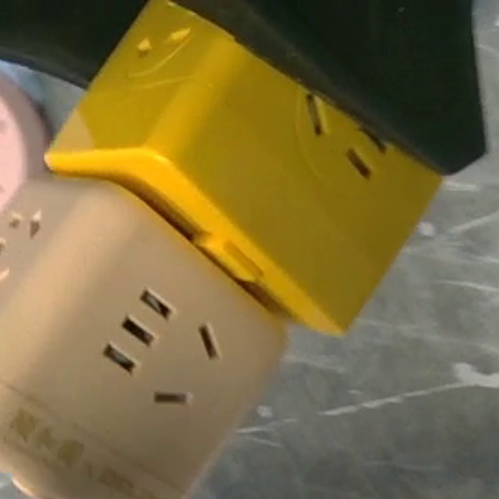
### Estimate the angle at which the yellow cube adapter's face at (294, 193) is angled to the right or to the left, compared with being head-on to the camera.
right by 37 degrees

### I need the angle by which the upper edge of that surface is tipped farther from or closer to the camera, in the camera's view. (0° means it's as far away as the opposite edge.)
closer by 4 degrees

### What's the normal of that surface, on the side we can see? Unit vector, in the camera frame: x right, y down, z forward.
x=0.55, y=0.10, z=-0.83

